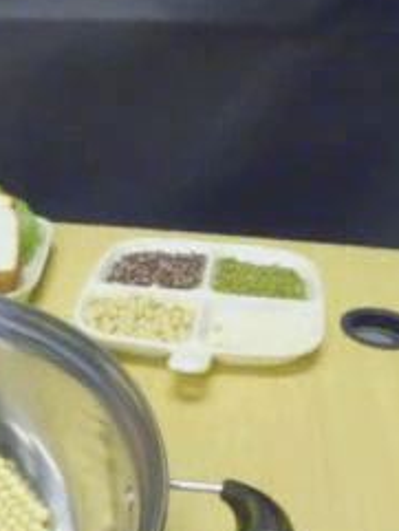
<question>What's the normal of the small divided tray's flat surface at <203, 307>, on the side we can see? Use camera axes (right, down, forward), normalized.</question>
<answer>[0.03, -0.89, -0.46]</answer>
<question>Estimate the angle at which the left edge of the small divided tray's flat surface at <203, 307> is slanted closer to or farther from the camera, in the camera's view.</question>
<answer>closer by 4 deg</answer>
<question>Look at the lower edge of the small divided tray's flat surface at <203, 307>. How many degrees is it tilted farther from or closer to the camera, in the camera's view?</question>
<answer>closer by 59 deg</answer>
